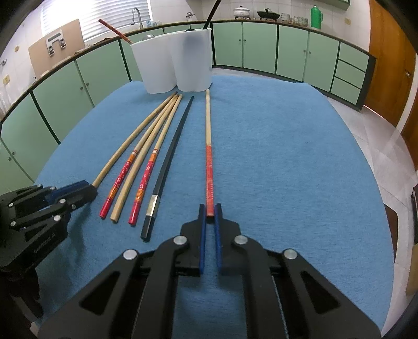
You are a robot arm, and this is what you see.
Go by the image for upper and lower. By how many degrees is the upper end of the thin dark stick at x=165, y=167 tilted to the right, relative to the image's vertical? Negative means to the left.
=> 19
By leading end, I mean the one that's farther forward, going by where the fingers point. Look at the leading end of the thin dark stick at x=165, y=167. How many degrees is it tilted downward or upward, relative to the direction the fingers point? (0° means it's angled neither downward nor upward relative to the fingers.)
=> 36 deg upward.
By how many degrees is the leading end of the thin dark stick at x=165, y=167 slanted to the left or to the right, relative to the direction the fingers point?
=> 6 deg to the right.
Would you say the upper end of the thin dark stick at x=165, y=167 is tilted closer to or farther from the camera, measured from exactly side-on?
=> Farther from the camera.
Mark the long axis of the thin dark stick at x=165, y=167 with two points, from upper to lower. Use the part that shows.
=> x=193, y=96 and x=144, y=241
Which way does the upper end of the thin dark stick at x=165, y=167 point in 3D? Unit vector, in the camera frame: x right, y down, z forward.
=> x=0.09, y=-0.76, z=0.64
